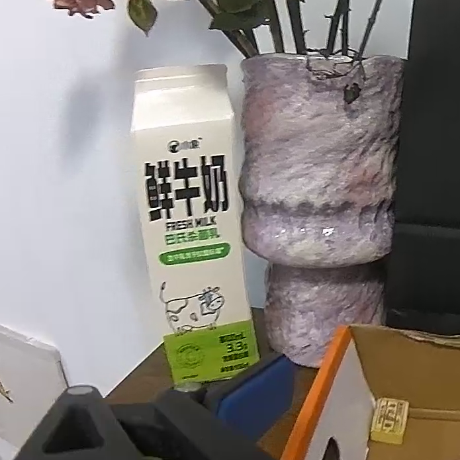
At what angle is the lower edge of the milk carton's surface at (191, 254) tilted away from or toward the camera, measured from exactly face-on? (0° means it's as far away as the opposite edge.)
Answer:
19° away from the camera.
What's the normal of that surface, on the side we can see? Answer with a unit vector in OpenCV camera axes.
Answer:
(0.10, 0.28, -0.96)
